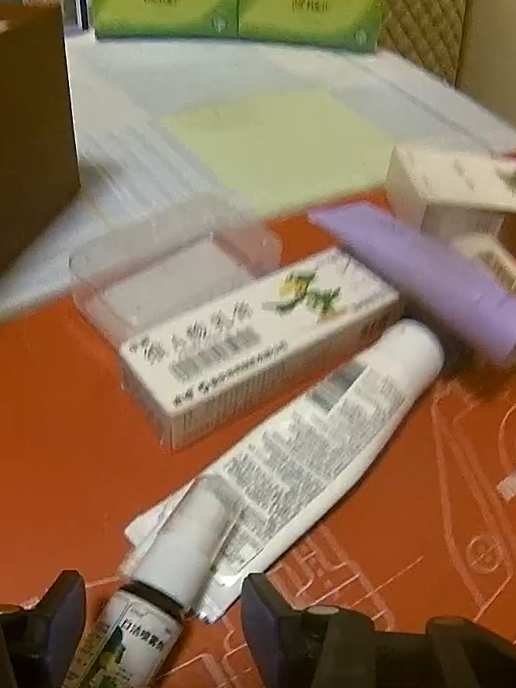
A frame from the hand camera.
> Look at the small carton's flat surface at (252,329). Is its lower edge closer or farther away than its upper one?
closer
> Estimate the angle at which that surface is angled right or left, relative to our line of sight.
right by 8°
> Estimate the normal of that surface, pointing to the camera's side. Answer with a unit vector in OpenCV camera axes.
[0.11, -0.64, -0.76]
